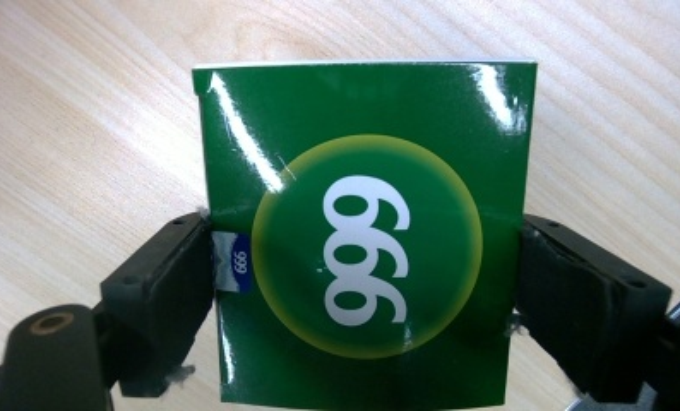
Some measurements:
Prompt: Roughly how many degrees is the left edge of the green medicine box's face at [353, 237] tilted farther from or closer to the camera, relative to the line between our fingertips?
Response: 2 deg farther

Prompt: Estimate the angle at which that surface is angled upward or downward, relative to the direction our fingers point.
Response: 6 deg up

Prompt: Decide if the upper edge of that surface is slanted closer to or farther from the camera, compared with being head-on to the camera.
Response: closer

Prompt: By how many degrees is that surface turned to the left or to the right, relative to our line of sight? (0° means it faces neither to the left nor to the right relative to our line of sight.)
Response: 2 deg right

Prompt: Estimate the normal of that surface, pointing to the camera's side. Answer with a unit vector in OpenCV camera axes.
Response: (0.00, 0.21, -0.98)

